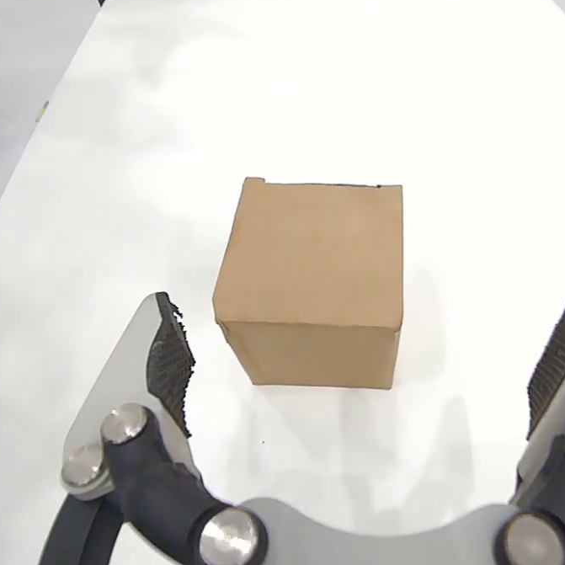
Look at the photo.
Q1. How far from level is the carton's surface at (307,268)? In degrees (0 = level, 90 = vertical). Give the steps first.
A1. Normal (right, down, forward): (-0.15, -0.48, -0.86)
Up: (-0.16, -0.54, -0.83)
Result: 4°

